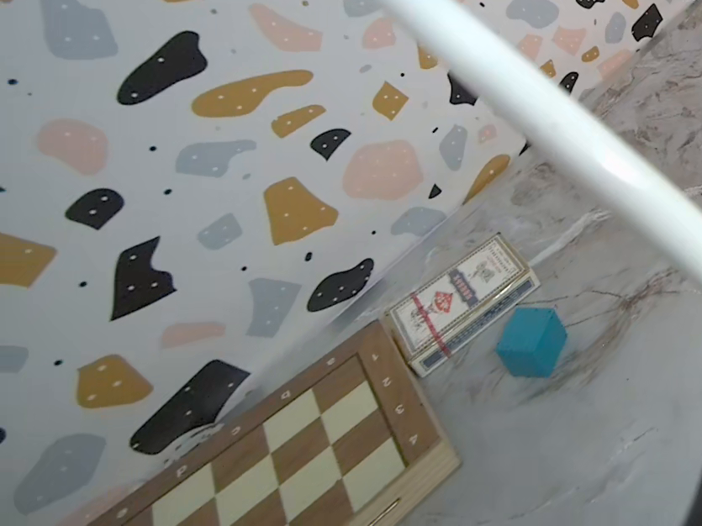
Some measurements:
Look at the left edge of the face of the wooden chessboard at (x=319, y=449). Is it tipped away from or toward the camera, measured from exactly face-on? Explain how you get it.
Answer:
Normal (right, down, forward): (-0.48, -0.68, -0.56)
Result: away
